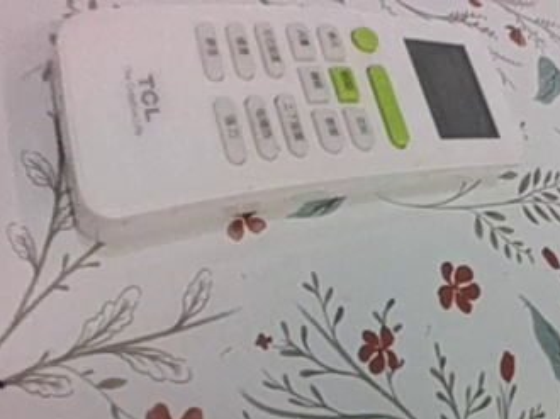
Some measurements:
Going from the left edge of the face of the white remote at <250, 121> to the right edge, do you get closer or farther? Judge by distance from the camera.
Farther
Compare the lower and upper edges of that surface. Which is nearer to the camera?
The lower edge
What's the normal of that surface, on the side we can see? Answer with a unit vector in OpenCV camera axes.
[0.38, -0.39, -0.84]
